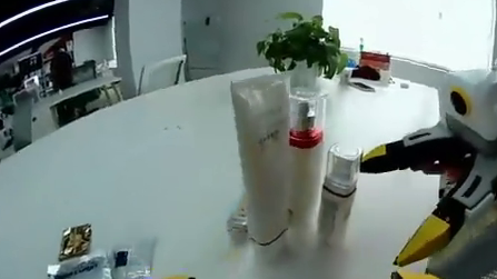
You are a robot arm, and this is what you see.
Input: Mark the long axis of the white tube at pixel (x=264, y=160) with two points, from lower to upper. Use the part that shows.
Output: (x=270, y=246) and (x=260, y=75)
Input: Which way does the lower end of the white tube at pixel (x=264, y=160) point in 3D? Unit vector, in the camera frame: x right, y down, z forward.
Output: x=0.08, y=0.93, z=0.37
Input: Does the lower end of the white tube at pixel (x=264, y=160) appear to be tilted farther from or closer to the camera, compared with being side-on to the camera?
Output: farther
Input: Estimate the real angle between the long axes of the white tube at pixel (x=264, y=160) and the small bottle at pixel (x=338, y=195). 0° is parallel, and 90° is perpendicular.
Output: 4 degrees
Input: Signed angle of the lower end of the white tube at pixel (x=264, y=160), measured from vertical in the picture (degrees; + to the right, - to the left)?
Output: 3
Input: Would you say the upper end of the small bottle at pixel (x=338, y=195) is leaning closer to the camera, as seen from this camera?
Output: yes
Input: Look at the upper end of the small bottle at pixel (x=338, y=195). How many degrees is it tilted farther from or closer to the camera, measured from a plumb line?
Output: 4 degrees farther
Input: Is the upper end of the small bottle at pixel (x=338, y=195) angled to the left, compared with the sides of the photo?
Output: no
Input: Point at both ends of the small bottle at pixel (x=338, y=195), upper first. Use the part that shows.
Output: (x=347, y=146) and (x=327, y=244)
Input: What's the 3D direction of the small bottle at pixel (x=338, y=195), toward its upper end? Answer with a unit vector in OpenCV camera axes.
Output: x=-0.01, y=-0.93, z=-0.36
